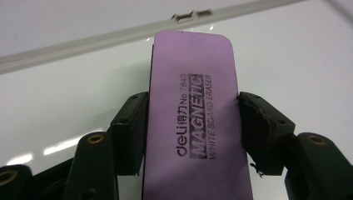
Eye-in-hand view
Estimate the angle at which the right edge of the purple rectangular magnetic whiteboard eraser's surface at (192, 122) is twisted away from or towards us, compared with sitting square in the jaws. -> 7 degrees away
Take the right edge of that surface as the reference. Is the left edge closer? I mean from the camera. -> yes
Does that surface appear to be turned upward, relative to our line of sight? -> yes
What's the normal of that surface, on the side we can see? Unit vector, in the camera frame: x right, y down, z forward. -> x=0.12, y=-0.41, z=-0.91
